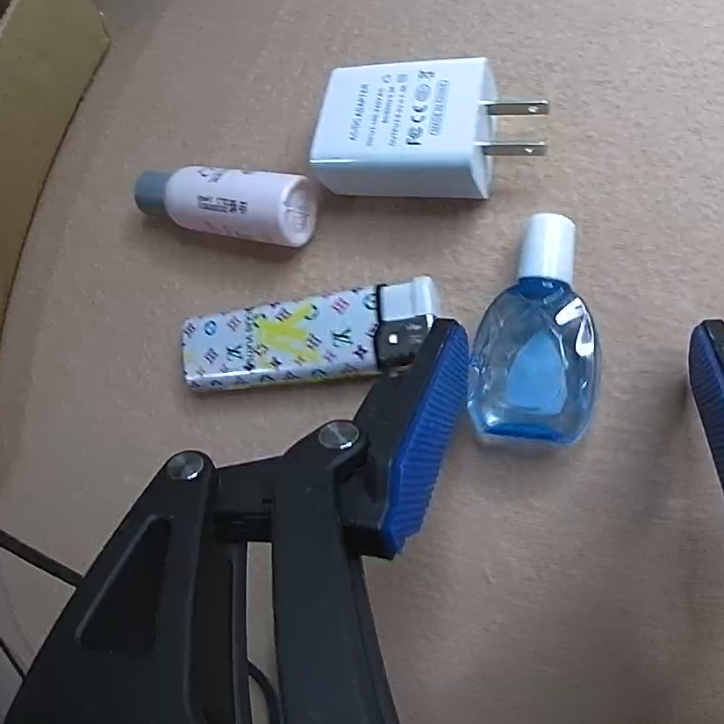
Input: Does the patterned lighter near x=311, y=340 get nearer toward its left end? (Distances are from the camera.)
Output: no
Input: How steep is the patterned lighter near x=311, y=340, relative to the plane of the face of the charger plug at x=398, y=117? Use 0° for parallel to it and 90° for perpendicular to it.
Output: 2°
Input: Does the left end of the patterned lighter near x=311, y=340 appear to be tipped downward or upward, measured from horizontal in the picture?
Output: down
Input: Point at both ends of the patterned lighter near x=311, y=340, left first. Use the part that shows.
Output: x=180, y=361 and x=443, y=314
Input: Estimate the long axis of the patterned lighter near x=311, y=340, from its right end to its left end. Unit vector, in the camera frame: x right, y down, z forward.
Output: x=-0.91, y=0.18, z=0.37
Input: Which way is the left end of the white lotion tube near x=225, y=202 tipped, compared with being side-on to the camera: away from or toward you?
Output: away
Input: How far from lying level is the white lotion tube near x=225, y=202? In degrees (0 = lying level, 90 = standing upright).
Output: 1°
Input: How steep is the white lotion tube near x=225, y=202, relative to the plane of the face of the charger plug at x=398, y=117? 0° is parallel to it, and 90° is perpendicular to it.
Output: 0°
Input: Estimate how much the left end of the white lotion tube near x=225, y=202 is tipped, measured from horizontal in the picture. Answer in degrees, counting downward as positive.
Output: -7
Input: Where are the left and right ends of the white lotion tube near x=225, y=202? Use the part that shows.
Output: x=134, y=190 and x=316, y=213
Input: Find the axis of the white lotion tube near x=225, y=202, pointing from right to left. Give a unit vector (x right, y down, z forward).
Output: x=-0.89, y=-0.16, z=0.43
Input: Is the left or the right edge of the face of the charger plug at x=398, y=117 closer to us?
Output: right
